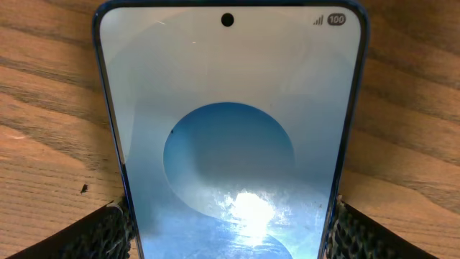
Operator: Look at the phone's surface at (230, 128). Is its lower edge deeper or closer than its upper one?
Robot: deeper
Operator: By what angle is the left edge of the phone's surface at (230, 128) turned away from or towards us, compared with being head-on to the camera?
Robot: 1 deg away
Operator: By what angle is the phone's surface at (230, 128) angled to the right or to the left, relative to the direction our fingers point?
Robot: 1 deg left
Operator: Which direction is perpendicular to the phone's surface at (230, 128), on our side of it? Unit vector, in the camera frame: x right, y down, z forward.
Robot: [-0.02, 0.36, -0.93]
